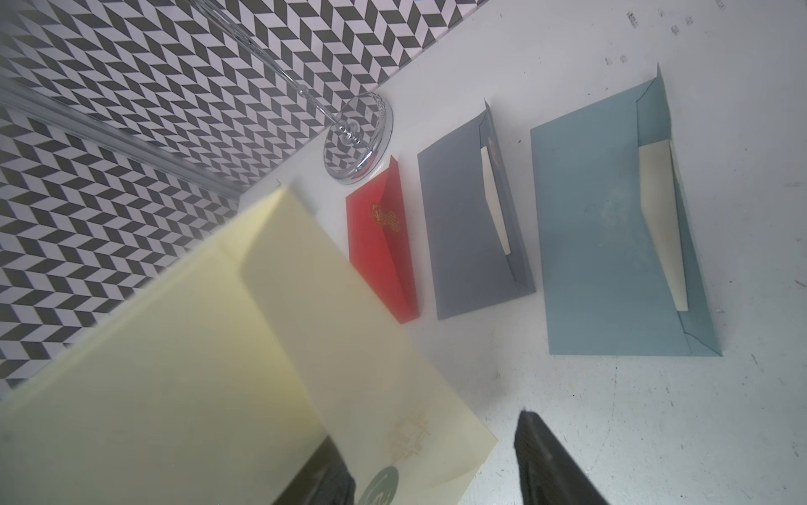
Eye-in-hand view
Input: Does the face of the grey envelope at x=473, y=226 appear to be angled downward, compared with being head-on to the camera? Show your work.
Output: Normal (right, down, forward): (-0.63, -0.28, -0.73)
Result: no
